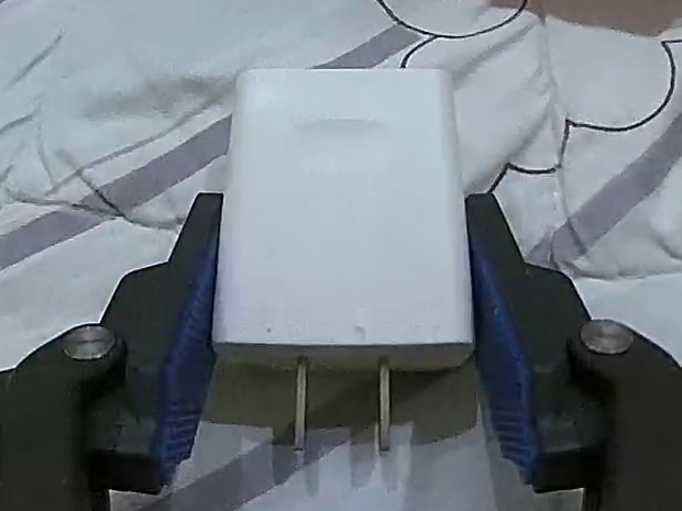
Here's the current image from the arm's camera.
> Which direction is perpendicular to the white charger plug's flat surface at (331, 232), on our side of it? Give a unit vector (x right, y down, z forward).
(-0.02, -0.33, -0.95)
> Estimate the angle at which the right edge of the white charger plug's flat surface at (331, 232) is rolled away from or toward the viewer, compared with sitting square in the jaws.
Toward the viewer by 2 degrees.
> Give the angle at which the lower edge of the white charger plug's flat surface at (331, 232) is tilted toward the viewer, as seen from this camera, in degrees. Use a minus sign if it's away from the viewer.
21
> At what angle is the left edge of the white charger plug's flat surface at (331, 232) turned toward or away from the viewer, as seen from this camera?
Away from the viewer by 2 degrees.
